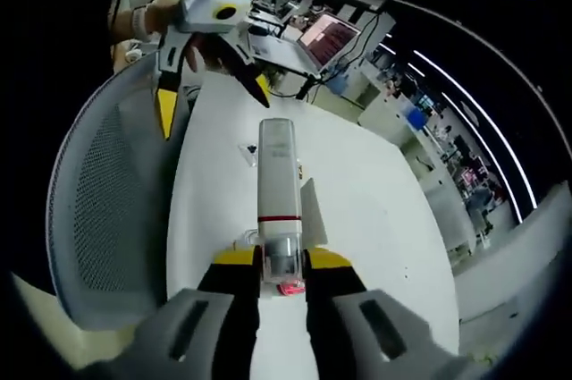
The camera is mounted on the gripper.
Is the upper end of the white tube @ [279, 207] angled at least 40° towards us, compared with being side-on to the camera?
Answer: no
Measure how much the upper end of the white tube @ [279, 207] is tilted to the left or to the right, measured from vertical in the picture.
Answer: to the left by 2°
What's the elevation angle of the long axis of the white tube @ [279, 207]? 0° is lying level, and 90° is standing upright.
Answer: 12°
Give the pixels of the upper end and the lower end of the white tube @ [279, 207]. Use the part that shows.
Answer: [277, 118] and [282, 295]
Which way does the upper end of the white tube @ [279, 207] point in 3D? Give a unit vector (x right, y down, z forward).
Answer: (-0.04, -0.94, 0.33)
